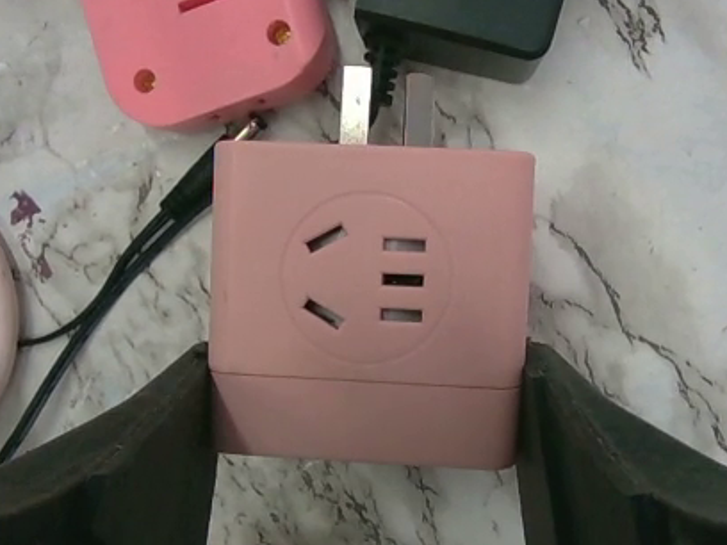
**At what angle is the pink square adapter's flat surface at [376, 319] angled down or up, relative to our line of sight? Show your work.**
Normal (right, down, forward): (-0.09, 0.05, -0.99)
Result: 7° down

